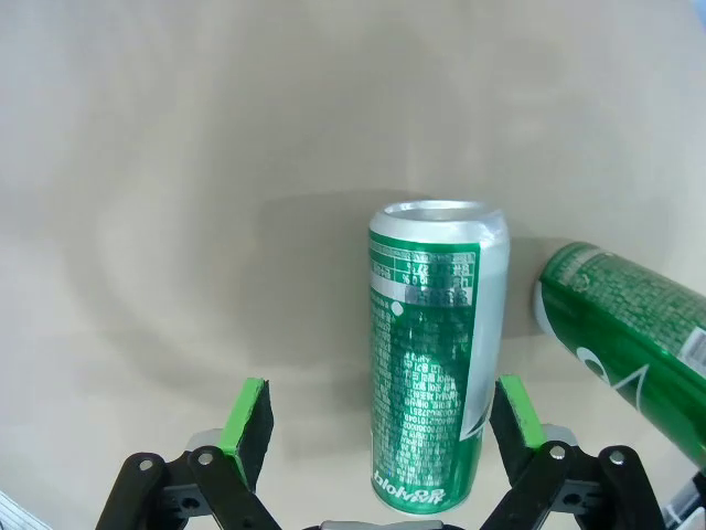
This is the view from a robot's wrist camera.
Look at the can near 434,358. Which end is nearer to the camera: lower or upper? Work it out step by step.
Ends: lower 416,514; upper 443,200
Axis, upper to lower (right, down, forward): [0.02, 0.95, 0.30]
Result: The upper end.

